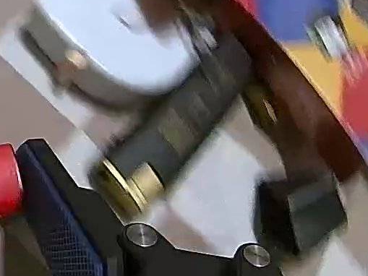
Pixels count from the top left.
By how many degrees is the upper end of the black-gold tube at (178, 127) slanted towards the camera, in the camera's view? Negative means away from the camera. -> -39
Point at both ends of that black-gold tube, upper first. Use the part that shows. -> (243, 46) and (105, 202)
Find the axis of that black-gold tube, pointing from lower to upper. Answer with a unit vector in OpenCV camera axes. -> (0.55, -0.58, 0.60)
